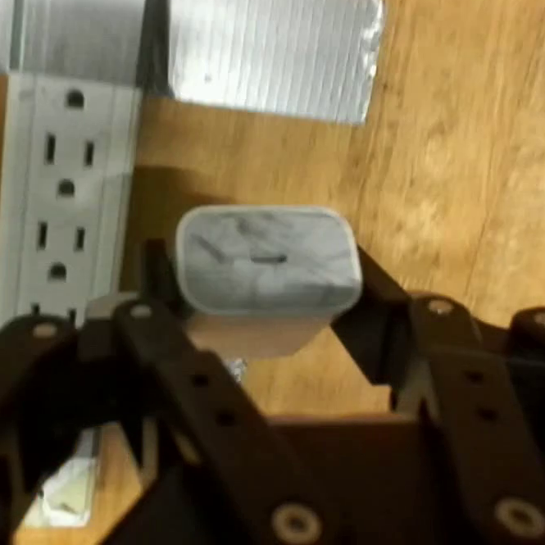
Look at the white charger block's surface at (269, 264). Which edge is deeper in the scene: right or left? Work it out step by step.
Normal (right, down, forward): [0.17, -0.24, -0.95]
Result: the right edge

